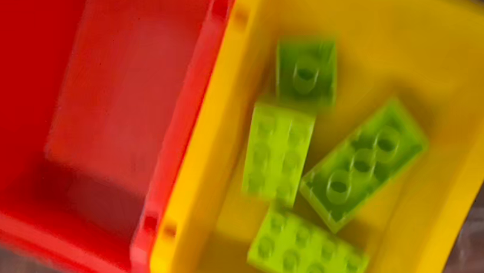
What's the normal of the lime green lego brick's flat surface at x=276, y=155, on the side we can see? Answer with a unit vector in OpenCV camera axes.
[-0.24, 0.29, -0.93]
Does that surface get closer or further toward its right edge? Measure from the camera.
closer
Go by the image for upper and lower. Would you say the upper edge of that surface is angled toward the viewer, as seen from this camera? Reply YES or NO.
YES
